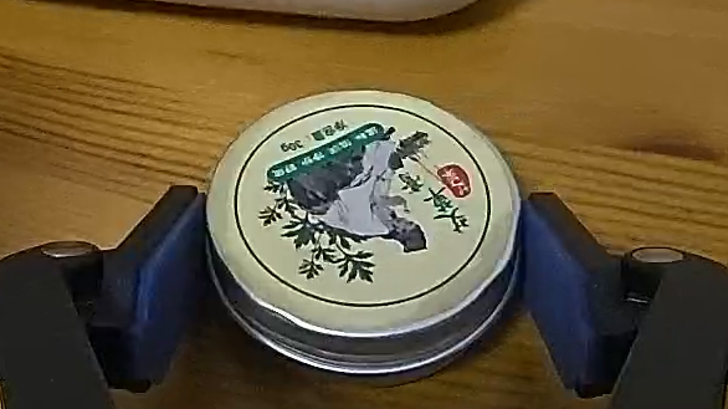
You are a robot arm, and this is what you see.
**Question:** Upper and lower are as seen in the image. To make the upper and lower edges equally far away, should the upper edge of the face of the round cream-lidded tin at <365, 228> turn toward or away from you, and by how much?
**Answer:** turn it toward me by 31 deg

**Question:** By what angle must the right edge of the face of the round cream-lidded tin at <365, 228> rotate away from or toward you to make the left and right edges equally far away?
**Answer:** turn it toward me by 1 deg

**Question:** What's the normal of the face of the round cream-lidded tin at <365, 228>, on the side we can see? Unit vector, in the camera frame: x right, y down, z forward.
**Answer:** x=0.01, y=-0.54, z=-0.84

